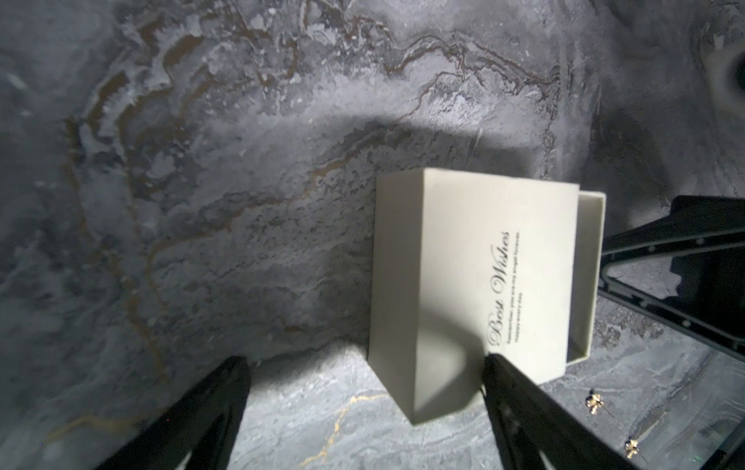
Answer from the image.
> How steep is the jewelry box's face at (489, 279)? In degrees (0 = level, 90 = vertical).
3°
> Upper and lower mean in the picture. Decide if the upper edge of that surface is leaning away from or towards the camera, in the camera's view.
towards the camera
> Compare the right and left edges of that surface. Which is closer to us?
the left edge
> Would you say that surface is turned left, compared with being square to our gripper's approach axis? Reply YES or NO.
NO
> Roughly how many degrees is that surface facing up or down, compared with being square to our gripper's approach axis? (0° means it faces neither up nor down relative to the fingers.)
up by 23°
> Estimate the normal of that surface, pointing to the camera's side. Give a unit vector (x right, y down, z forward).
(0.42, 0.09, -0.90)
